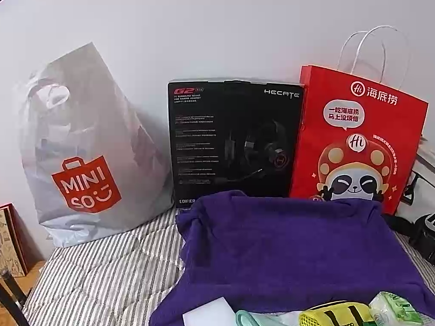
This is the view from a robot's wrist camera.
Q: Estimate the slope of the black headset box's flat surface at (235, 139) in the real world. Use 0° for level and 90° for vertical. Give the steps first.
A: Normal (right, down, forward): [-0.01, 0.34, -0.94]
Up: [-0.02, -0.93, -0.36]
Result: 89 deg
